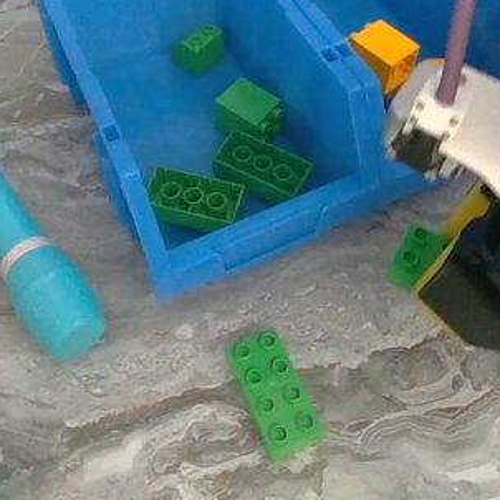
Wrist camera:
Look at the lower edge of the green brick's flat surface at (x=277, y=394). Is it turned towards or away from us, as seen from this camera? towards us
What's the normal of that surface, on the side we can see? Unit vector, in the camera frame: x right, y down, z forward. [0.01, -0.47, -0.88]
